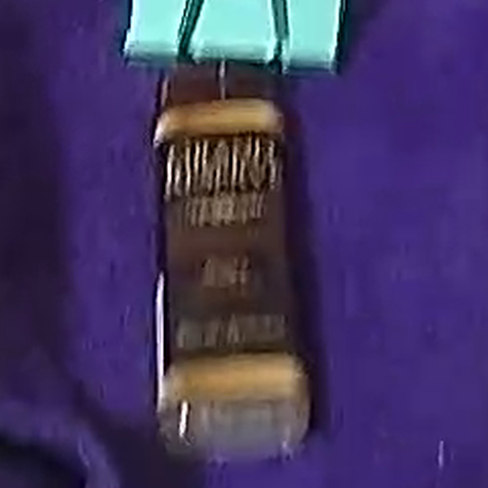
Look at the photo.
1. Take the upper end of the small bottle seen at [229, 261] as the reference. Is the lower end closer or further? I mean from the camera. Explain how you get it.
Ends: lower [239, 458]; upper [222, 65]
Axis, upper to lower (right, down, forward): [0.04, 0.76, -0.64]
Result: Closer
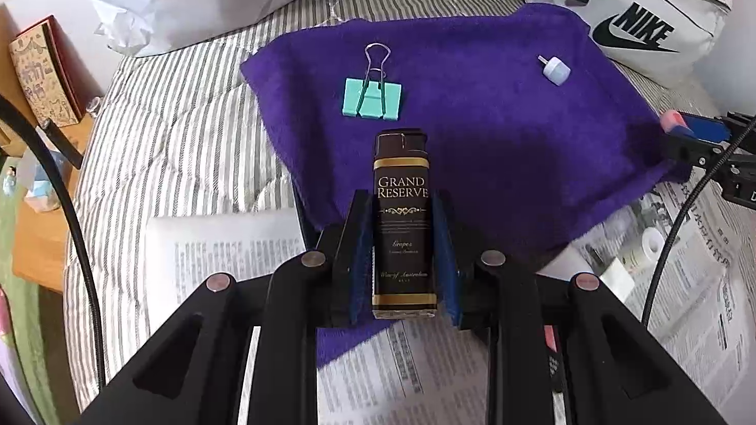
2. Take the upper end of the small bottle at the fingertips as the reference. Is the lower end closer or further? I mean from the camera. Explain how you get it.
Ends: lower [402, 318]; upper [402, 129]
Axis, upper to lower (right, down, forward): [-0.03, 0.97, -0.24]
Result: Closer
